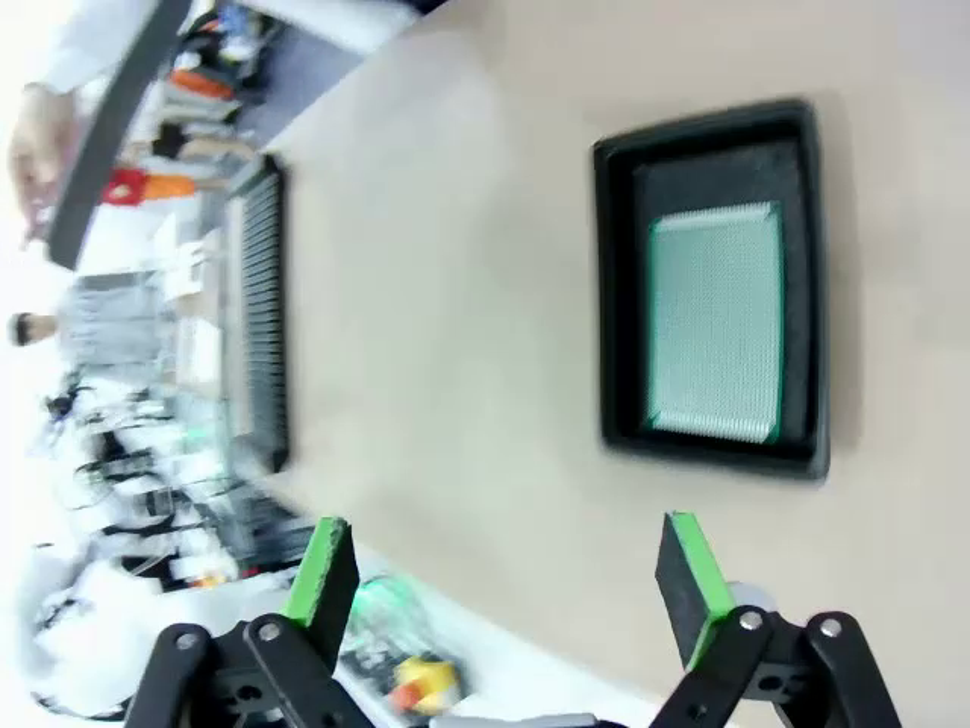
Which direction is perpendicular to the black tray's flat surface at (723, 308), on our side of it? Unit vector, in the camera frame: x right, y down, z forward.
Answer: (-0.76, 0.05, -0.65)
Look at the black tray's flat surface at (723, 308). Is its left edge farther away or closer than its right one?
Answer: Farther away.
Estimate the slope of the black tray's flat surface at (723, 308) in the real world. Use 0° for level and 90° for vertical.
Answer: 1 degree.
